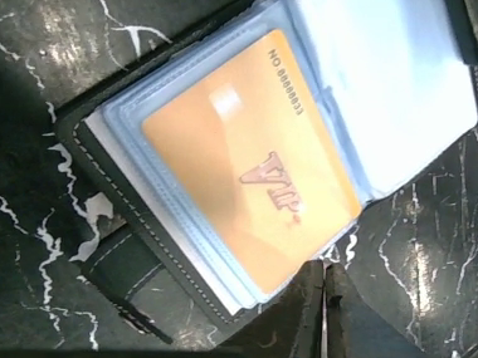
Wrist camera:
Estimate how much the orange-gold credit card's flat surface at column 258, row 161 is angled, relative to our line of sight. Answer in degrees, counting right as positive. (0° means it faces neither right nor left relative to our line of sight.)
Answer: 29
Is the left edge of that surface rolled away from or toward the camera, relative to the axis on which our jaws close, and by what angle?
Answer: 35° toward
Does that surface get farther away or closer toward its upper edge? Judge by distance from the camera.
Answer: closer
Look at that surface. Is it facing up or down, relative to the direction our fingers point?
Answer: up
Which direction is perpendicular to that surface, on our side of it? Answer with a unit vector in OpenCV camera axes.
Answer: [0.44, 0.33, -0.84]
